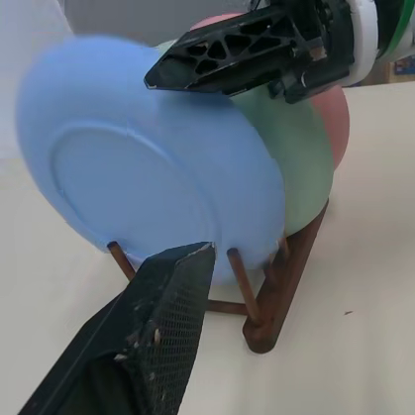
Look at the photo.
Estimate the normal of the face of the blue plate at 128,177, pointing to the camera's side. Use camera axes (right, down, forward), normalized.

[-0.43, 0.63, -0.65]

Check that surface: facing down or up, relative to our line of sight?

down

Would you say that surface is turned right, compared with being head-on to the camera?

no

